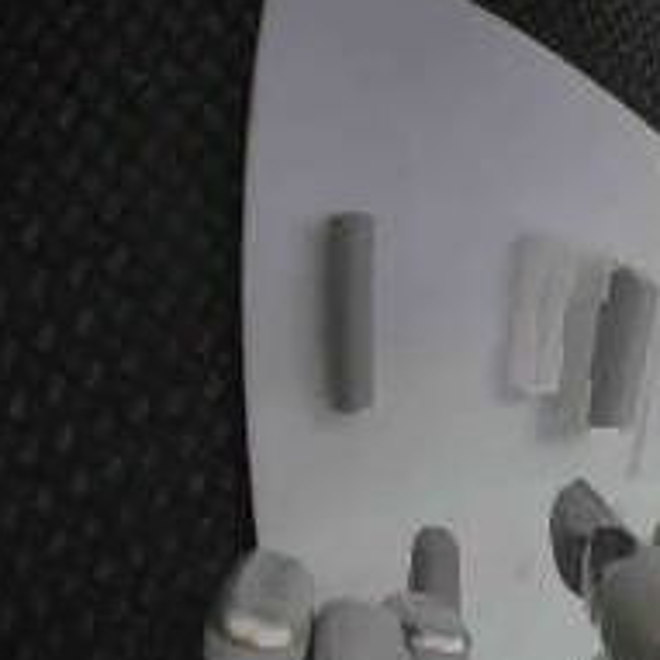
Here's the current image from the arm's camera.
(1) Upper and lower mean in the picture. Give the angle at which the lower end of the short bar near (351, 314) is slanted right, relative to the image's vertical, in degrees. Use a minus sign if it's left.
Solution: 1
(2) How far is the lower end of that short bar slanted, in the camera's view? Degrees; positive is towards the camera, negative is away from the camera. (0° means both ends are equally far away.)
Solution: -5
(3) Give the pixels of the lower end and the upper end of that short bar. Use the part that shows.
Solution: (354, 413) and (351, 212)
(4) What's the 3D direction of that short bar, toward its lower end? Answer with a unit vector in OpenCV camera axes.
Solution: x=0.06, y=0.99, z=0.10
